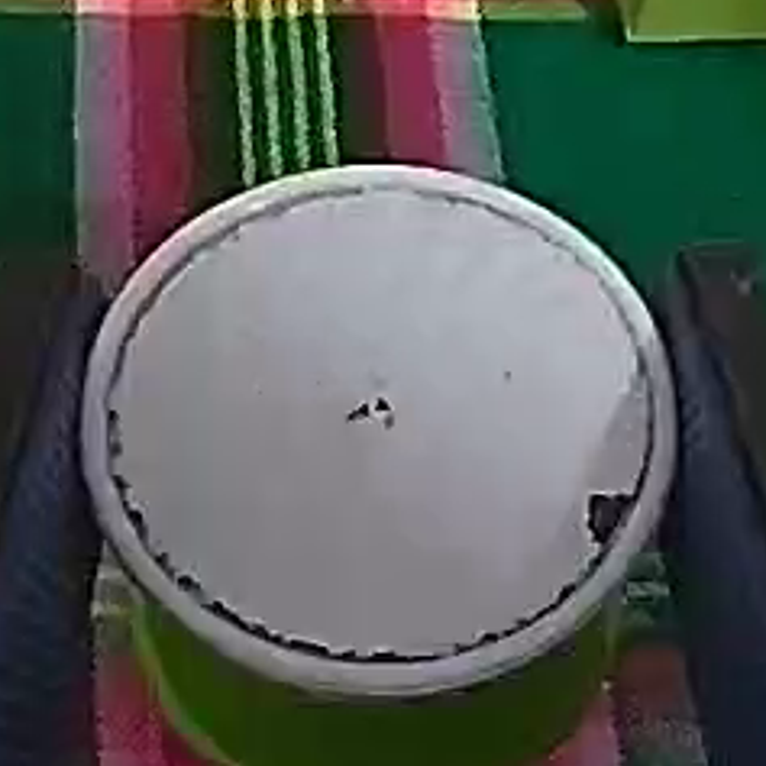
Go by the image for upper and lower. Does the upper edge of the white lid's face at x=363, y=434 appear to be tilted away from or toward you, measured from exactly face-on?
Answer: Away from me.
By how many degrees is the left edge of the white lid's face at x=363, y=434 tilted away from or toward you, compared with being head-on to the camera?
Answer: Toward me by 1°.
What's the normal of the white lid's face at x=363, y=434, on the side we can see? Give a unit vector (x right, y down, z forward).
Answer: (0.03, -0.39, -0.92)
